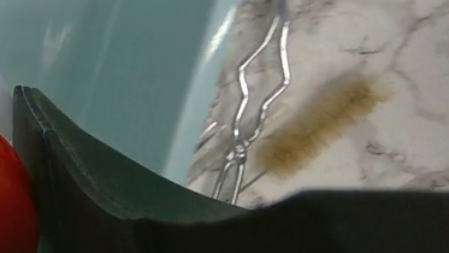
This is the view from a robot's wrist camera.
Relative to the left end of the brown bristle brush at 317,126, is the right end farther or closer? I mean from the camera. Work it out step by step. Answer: Ends: right 372,77; left 266,171
Axis, left to right (right, down, forward): (0.69, -0.68, 0.24)
Result: Farther
